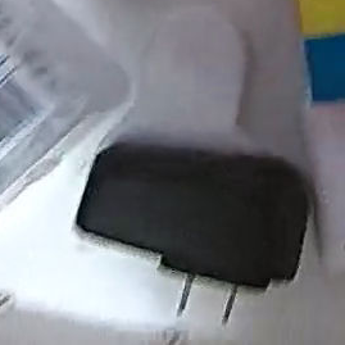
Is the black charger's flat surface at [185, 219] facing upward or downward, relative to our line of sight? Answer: Down
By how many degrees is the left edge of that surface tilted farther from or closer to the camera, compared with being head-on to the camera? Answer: Farther by 14 degrees
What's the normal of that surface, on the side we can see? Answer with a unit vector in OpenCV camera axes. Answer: (-0.25, 0.21, -0.94)
